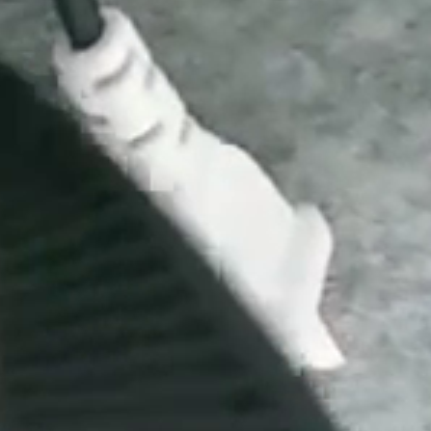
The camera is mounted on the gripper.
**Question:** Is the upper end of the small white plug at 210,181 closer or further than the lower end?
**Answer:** closer

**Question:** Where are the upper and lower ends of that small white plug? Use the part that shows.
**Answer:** 71,36 and 366,343

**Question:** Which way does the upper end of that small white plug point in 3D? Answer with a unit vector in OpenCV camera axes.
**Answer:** (-0.48, -0.50, -0.72)

